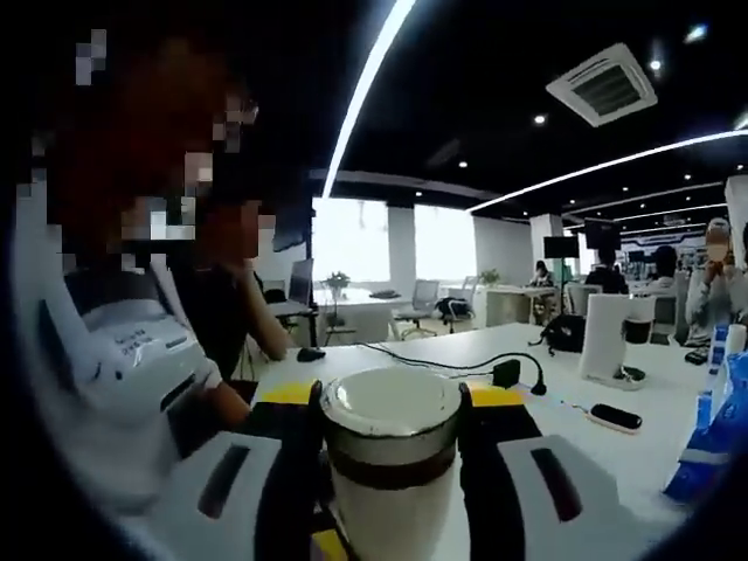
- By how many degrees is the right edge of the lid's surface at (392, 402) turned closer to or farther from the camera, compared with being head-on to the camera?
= 2 degrees closer to the camera
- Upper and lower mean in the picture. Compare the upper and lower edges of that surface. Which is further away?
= the upper edge
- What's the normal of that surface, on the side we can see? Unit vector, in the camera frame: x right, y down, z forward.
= [-0.04, -0.98, -0.19]
